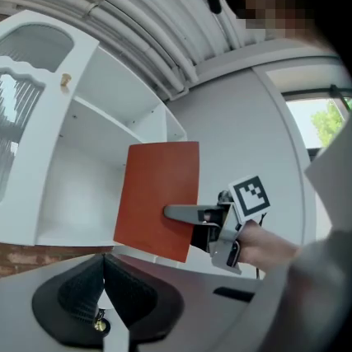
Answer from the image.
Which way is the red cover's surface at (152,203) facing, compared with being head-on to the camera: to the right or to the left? to the left
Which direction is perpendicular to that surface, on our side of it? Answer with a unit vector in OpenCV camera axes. [-0.09, -0.27, -0.96]
